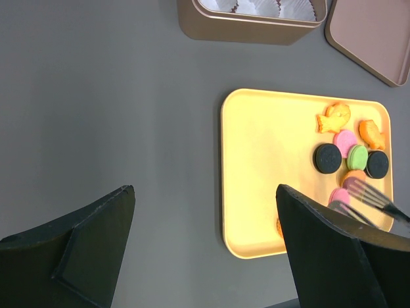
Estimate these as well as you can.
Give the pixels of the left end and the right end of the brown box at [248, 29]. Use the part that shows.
[177, 25] and [322, 34]
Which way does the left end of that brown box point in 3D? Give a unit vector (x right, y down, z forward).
[-0.95, 0.09, -0.29]
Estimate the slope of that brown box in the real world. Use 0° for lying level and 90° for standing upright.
3°.
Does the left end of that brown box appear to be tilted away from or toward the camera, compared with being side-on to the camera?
Toward.
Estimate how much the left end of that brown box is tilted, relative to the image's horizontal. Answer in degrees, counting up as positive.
4
